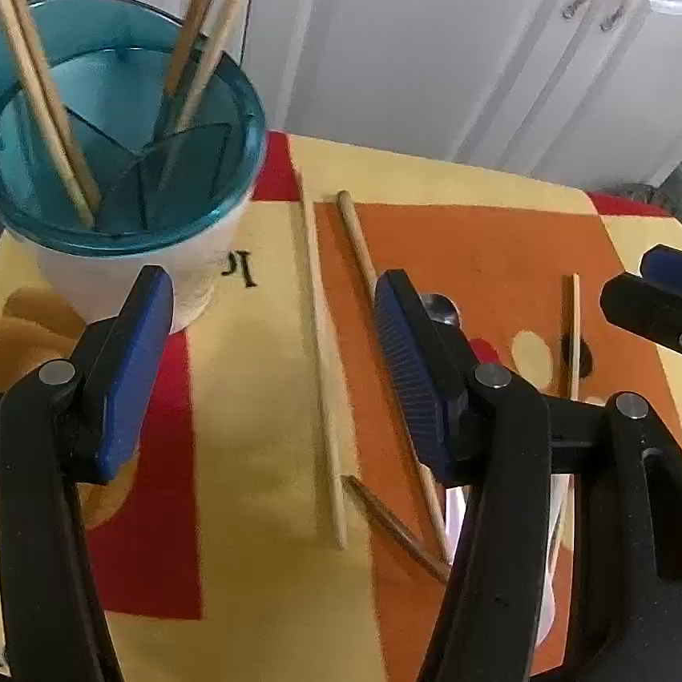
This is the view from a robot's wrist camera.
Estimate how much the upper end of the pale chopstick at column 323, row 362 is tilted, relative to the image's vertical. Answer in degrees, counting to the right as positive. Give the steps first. Ends: upper column 304, row 171; lower column 339, row 549
Result: -5
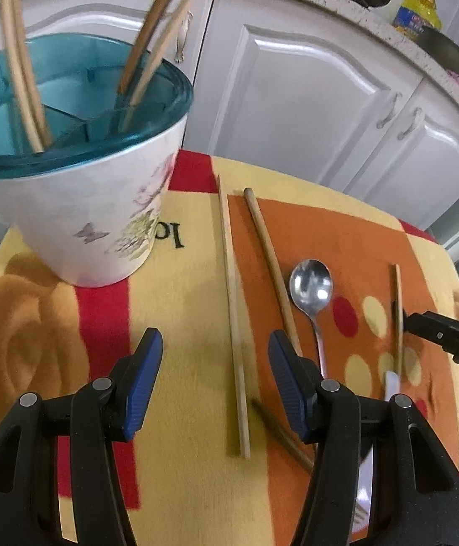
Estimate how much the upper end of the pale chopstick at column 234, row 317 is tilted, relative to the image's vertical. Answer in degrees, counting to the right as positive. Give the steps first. Ends: upper column 220, row 175; lower column 244, row 458
Result: -5
